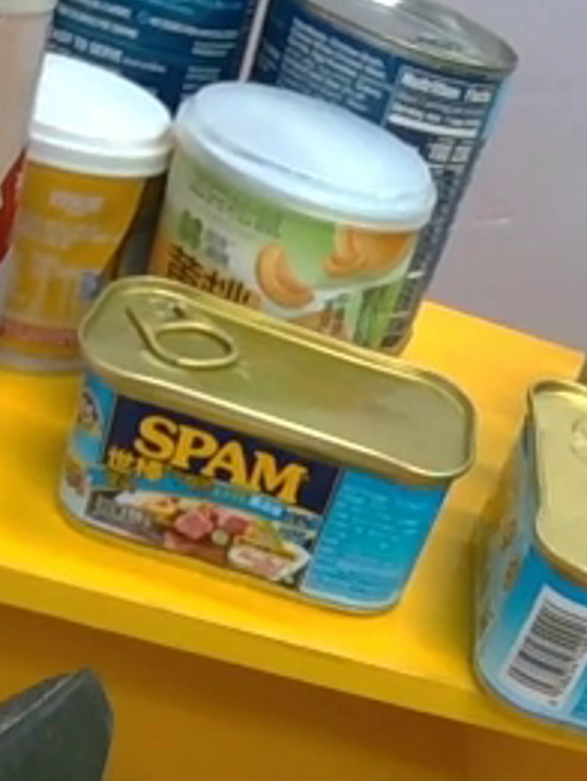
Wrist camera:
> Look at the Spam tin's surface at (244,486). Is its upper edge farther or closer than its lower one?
Closer
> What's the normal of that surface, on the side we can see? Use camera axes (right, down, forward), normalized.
[-0.12, 0.42, -0.90]
